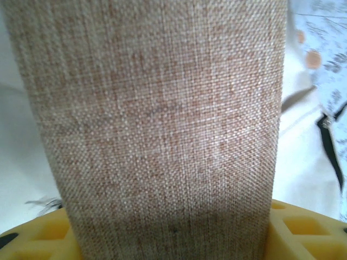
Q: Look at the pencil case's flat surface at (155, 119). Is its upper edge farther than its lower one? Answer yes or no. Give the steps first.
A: Normal (right, down, forward): (0.11, 0.20, -0.97)
Result: No
